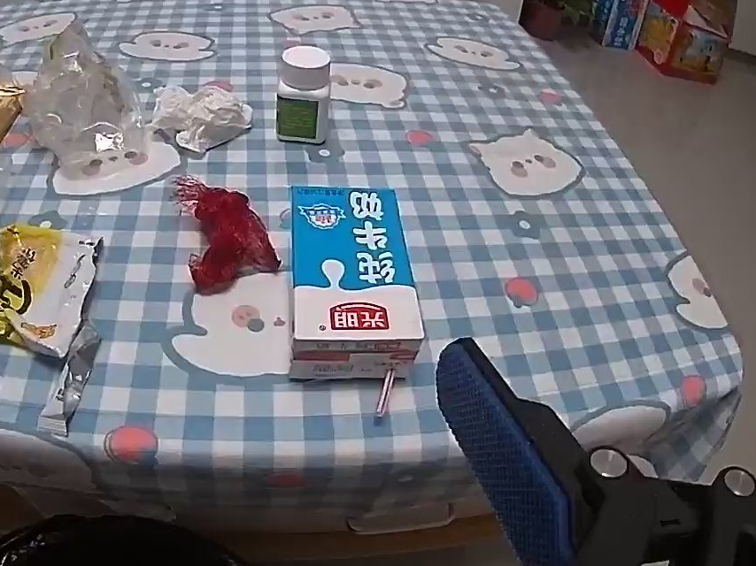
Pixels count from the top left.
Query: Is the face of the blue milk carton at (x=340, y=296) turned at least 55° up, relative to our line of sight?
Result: No
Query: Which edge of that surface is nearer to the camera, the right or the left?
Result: Left
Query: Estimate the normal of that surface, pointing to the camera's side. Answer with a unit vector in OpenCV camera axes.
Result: x=0.17, y=-0.63, z=-0.76
